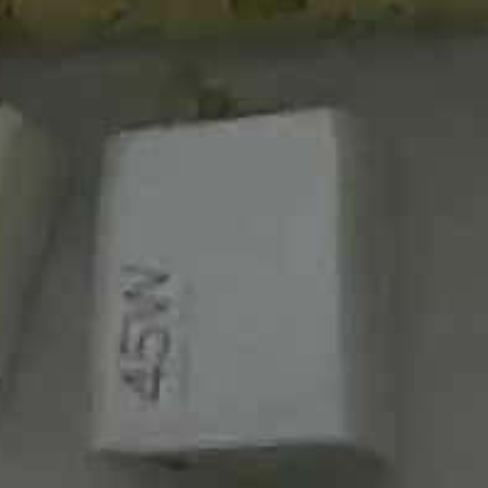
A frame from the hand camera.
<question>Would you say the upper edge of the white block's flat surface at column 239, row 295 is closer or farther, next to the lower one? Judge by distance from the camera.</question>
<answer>farther</answer>
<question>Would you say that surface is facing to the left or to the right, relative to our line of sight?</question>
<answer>left</answer>
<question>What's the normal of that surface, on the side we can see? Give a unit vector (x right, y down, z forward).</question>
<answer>(-0.30, -0.33, -0.89)</answer>
